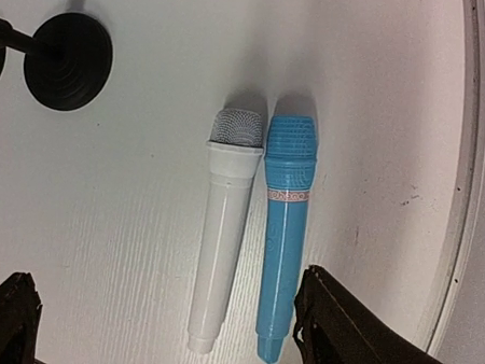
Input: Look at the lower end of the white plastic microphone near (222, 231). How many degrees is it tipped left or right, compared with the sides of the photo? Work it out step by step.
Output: Ends: lower (198, 353); upper (240, 109)
Result: Left by 10 deg
